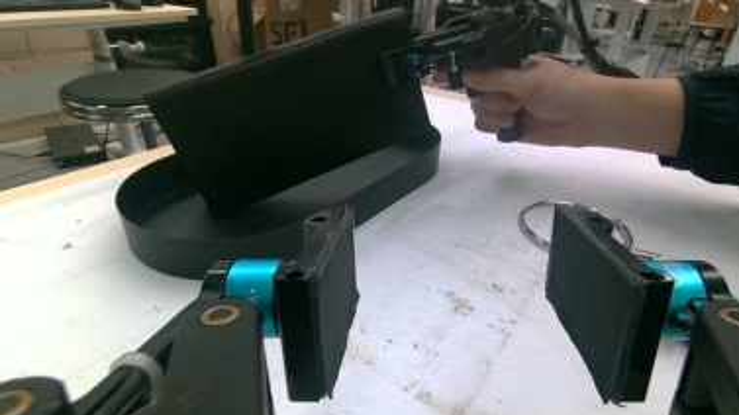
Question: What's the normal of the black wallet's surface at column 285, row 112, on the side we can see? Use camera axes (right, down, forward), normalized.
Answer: [0.35, 0.38, -0.86]

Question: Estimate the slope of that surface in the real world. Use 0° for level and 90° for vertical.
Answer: 86°

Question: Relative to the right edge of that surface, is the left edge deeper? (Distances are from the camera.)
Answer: nope

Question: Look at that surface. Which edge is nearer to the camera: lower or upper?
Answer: upper

